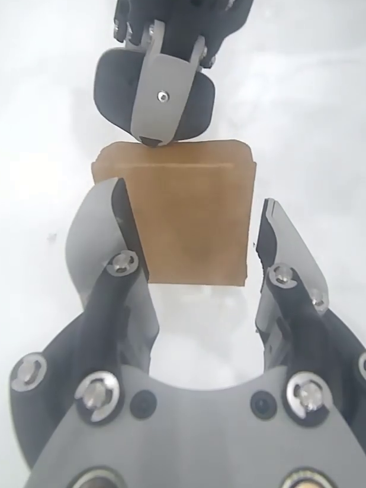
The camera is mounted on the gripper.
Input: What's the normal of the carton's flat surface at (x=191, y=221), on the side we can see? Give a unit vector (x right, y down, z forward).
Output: [-0.09, 0.64, -0.77]
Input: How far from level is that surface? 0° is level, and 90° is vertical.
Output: 40 degrees.
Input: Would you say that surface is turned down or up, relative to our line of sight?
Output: Down.
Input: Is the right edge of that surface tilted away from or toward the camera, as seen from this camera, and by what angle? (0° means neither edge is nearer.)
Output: 4 degrees toward.
